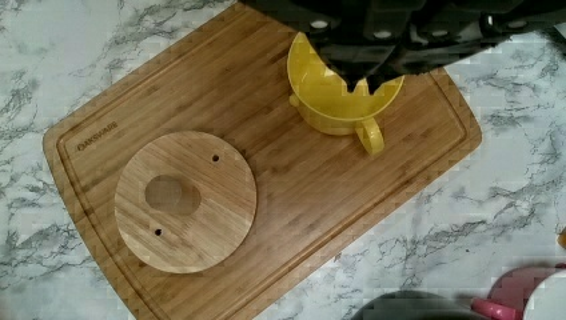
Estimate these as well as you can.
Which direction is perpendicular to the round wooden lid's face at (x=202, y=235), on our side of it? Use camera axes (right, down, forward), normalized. (-0.05, -0.20, -0.98)
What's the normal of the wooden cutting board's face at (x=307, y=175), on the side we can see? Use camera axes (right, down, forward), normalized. (-0.04, -0.19, -0.98)
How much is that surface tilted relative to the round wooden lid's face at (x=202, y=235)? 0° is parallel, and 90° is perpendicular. 1°
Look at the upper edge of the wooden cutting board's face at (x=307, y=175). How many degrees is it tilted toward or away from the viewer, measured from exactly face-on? 9° away
